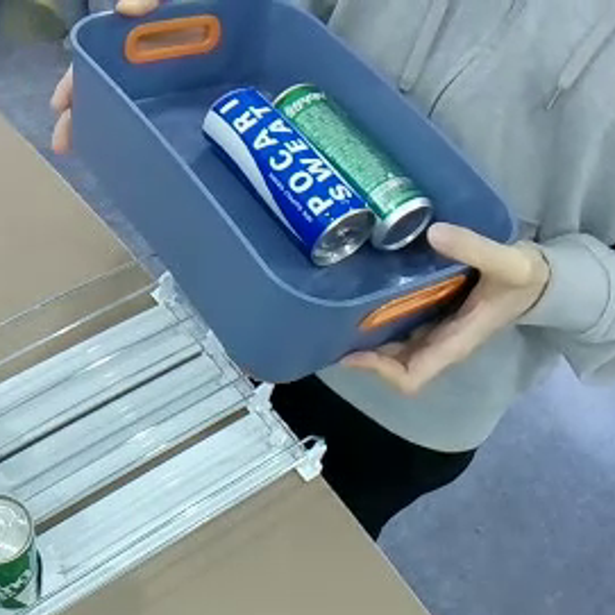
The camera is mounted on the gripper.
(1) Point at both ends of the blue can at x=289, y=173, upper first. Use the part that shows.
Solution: x=217, y=100 and x=358, y=249
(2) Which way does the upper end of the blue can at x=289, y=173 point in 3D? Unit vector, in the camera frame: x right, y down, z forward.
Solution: [-0.58, -0.72, 0.37]
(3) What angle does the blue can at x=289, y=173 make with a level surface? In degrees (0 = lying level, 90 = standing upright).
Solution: 1°
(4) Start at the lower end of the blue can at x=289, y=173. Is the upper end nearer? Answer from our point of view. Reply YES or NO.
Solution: NO
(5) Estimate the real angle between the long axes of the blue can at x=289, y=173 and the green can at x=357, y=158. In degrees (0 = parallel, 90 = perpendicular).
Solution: 2°
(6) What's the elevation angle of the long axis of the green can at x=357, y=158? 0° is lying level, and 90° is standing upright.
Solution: 2°
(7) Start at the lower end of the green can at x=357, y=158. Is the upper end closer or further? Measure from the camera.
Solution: further
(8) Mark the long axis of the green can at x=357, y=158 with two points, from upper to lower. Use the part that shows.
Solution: x=289, y=86 and x=421, y=233
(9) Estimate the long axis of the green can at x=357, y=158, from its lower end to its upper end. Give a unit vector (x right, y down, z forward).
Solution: [-0.54, -0.75, 0.38]
